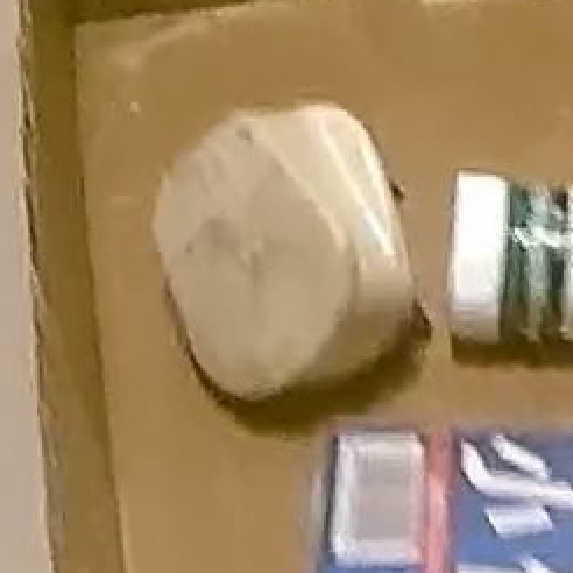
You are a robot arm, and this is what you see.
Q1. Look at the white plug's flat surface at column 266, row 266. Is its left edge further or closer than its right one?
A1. Further

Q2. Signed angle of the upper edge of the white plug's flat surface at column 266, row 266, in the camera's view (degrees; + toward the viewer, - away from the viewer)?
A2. 1

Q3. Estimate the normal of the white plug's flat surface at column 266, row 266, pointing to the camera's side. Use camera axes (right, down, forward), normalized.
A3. x=-0.61, y=0.02, z=-0.79

